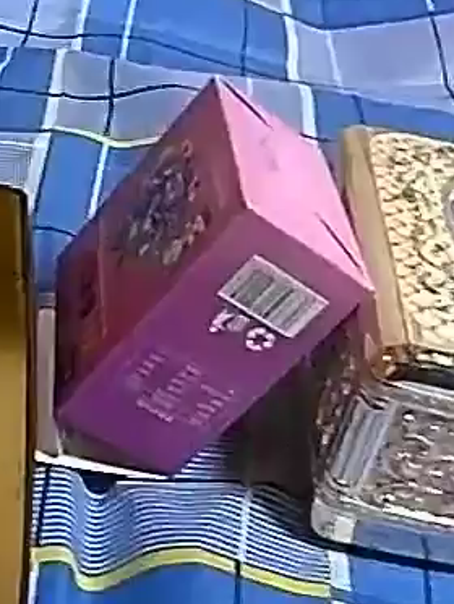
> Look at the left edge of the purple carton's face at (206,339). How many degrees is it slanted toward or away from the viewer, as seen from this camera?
4 degrees toward
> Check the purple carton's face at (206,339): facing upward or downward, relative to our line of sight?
Down
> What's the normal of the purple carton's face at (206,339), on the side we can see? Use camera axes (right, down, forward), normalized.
(0.07, 0.59, -0.80)
